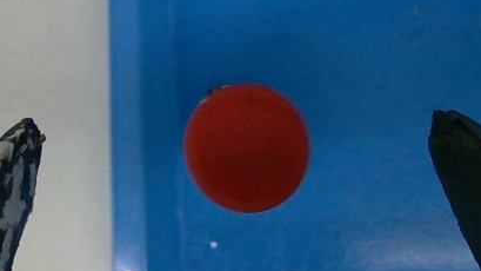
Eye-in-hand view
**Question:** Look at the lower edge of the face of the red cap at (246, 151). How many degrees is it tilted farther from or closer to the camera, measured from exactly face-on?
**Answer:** farther from the camera by 3°

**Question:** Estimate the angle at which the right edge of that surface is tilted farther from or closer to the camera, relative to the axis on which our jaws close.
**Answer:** closer to the camera by 2°

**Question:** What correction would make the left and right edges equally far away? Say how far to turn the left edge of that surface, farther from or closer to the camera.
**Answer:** turn it farther from the camera by 3°

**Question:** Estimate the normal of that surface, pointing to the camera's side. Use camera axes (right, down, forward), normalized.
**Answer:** (0.04, 0.02, -1.00)

